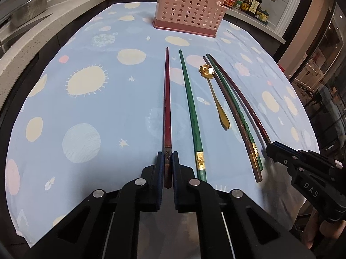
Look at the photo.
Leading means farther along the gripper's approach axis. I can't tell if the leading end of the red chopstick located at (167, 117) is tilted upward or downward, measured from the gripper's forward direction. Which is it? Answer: up
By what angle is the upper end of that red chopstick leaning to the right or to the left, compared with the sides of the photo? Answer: 0°
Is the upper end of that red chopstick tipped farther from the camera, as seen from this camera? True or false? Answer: true
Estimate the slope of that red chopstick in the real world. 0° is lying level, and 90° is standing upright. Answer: 2°
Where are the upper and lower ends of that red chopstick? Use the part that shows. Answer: (166, 47) and (167, 188)
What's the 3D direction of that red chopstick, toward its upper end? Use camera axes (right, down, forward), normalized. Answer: (-0.03, -0.88, 0.48)
